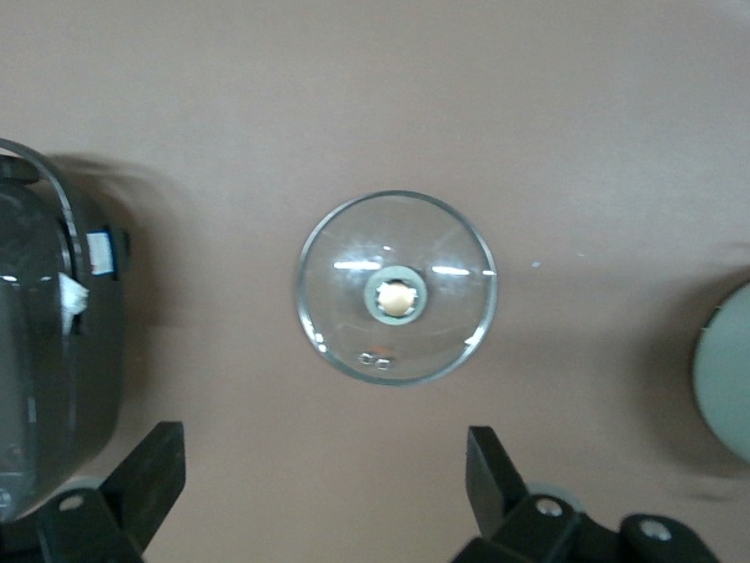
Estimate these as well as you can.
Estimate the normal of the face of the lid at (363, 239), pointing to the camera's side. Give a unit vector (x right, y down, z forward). (-0.01, 0.13, -0.99)
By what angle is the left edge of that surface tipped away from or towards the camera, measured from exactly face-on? 2° away
